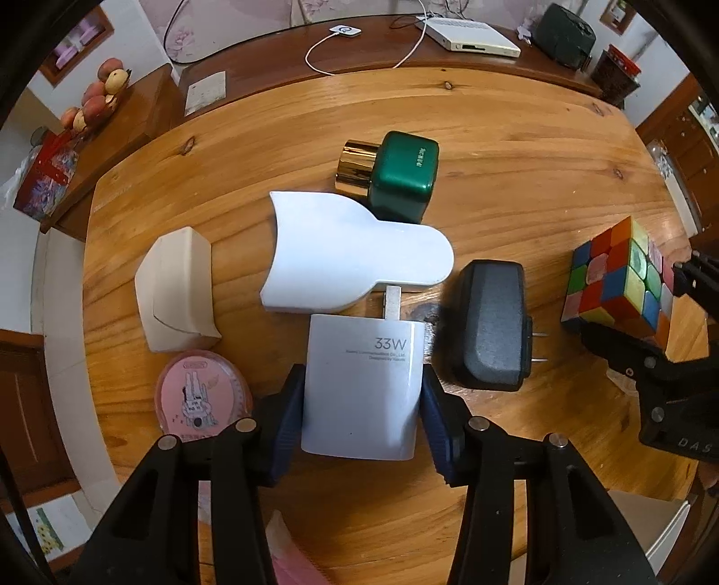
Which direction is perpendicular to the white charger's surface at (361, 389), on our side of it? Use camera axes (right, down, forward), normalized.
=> (0.02, -0.24, -0.97)
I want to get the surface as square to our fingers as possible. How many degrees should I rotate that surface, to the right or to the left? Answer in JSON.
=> {"turn": "left", "degrees": 1}
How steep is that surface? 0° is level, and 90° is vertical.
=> 2 deg
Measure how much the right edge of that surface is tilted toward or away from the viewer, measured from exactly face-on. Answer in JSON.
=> {"direction": "away", "degrees": 1}
